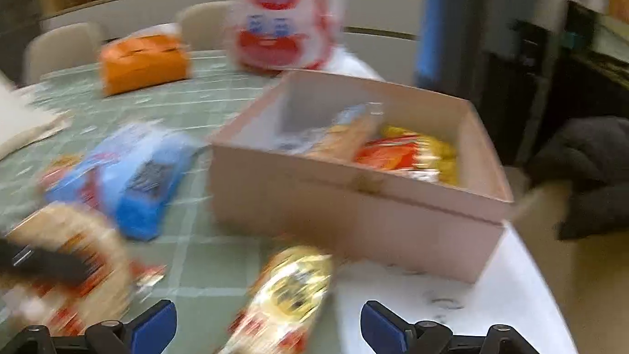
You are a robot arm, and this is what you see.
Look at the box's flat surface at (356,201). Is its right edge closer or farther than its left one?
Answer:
Closer.
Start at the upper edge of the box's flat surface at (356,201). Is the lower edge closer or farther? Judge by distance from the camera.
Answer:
Farther.
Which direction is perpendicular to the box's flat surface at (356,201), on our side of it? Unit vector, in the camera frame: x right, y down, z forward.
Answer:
[-0.23, 0.44, -0.87]
